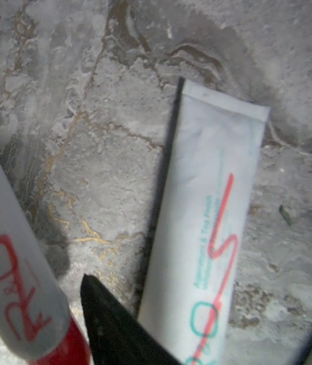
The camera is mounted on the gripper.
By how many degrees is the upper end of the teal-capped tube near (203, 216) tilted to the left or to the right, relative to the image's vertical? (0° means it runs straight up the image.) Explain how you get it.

Ends: upper (229, 73); lower (178, 360)
Result: Right by 10 degrees

